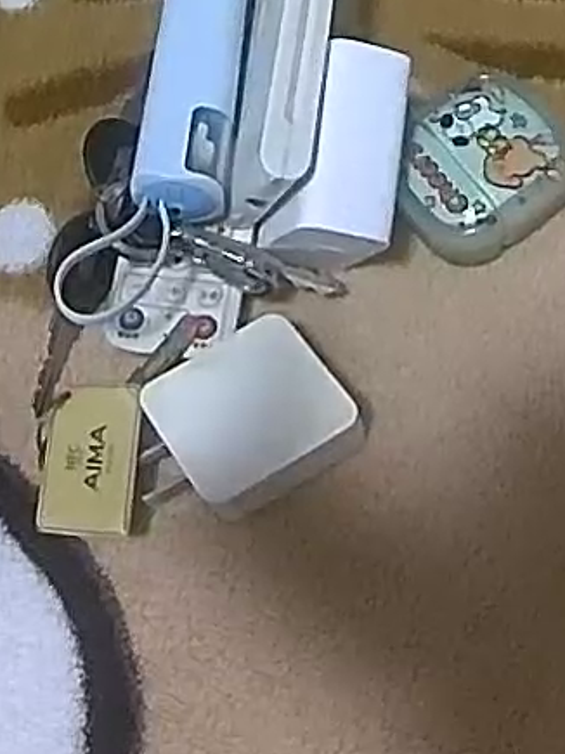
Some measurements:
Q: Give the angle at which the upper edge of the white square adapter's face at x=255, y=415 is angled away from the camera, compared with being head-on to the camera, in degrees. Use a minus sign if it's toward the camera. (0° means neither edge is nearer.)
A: 17
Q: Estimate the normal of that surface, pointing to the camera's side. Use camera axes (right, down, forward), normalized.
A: (-0.11, -0.32, -0.94)
